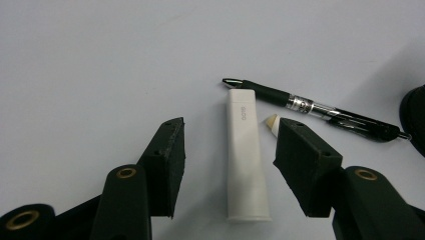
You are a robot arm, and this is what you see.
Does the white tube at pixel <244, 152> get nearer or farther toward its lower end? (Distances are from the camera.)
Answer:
nearer
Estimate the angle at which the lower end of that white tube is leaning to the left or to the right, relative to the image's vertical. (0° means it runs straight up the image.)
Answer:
4 degrees to the right
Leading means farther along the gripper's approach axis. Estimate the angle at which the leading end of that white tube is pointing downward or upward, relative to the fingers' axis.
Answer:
43 degrees upward
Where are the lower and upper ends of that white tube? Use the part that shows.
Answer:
<248, 221> and <240, 88>
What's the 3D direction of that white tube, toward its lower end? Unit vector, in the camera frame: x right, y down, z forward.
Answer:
(-0.01, 0.88, -0.48)
